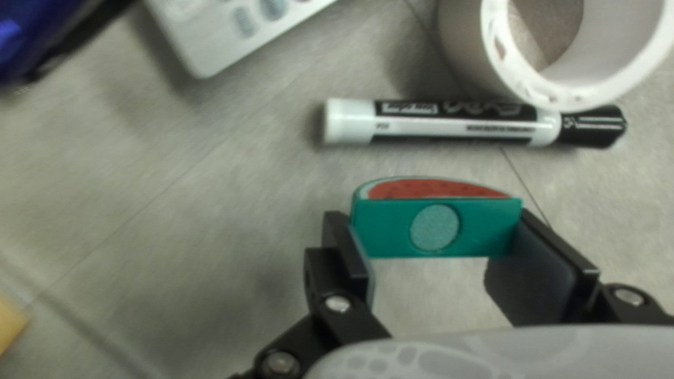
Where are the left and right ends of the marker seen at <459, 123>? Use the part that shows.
<324, 116> and <626, 132>
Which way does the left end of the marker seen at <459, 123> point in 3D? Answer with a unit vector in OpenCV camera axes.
(-0.99, -0.07, -0.11)
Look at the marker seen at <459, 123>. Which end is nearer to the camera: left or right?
the left end
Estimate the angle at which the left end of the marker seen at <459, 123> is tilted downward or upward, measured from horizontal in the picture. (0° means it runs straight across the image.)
3 degrees upward
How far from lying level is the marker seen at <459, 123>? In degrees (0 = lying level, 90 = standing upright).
3 degrees
